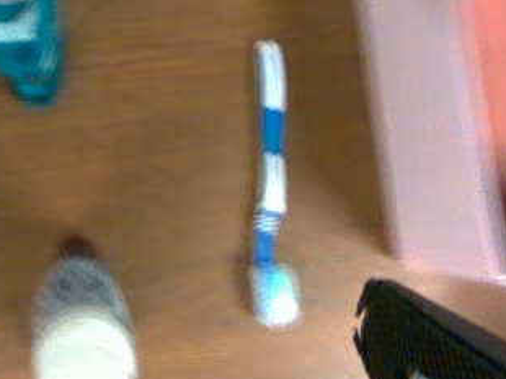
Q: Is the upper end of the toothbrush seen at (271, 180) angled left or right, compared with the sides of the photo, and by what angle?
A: 2° right
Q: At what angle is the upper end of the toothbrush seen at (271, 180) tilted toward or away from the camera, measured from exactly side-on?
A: 5° away
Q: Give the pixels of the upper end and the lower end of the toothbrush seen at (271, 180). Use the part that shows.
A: (276, 40) and (266, 325)
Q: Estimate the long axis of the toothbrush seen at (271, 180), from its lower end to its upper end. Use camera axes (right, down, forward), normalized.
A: x=0.05, y=-1.00, z=0.06
